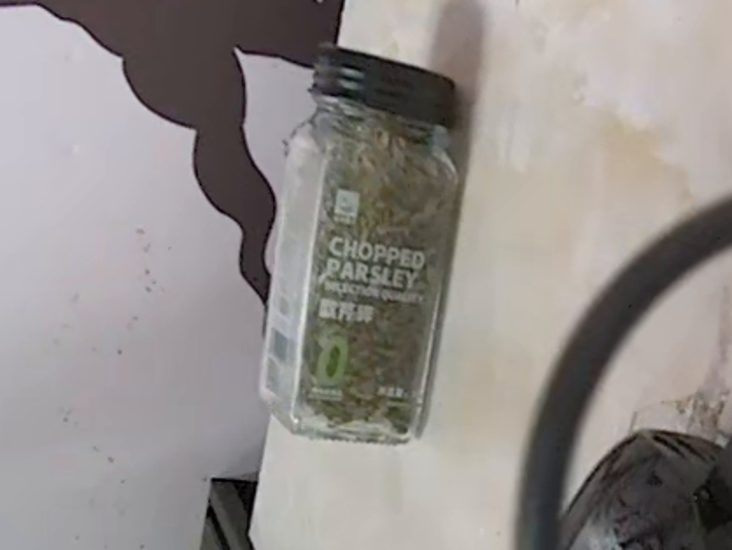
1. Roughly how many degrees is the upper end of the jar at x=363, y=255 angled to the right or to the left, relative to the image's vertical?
To the right by 7°.
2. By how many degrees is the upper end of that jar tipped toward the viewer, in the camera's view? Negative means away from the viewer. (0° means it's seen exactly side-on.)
1
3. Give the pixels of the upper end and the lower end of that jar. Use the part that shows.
x=387, y=58 and x=341, y=441
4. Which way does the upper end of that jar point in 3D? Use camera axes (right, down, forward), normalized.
x=0.15, y=-0.99, z=-0.04
